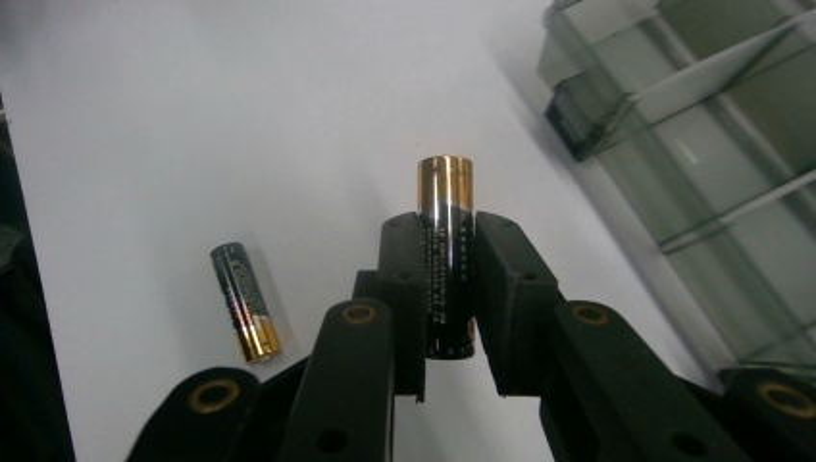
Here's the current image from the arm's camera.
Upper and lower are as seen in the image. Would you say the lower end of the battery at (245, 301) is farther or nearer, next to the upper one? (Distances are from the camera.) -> nearer
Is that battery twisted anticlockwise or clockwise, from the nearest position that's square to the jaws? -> anticlockwise
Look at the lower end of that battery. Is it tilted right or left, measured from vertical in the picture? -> right
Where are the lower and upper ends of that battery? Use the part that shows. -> (265, 359) and (224, 244)
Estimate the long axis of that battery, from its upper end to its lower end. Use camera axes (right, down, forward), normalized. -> (0.39, 0.90, -0.16)
